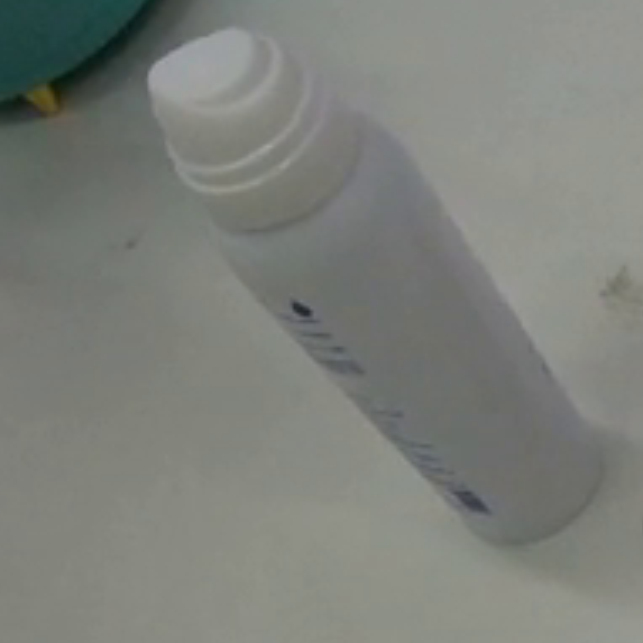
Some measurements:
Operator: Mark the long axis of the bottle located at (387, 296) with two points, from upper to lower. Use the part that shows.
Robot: (186, 38) and (565, 525)
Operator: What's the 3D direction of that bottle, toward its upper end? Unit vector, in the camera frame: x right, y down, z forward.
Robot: [-0.50, -0.59, -0.63]
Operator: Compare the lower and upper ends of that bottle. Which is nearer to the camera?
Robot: Upper.
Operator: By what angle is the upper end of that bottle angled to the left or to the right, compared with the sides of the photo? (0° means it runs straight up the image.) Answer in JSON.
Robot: {"direction": "left", "degrees": 38}
